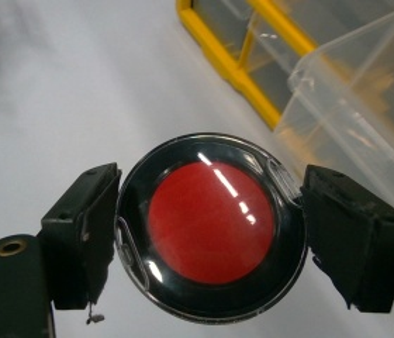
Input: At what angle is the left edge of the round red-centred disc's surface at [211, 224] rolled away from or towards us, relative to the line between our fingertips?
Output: 3 degrees away
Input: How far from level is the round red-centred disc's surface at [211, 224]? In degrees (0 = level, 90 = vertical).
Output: 6 degrees
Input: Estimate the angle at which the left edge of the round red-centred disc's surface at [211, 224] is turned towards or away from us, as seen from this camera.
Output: 3 degrees towards
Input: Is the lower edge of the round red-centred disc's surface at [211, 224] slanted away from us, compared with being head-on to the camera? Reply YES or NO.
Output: NO
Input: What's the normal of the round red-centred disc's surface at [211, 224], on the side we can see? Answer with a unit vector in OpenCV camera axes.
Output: x=0.00, y=-0.46, z=-0.89
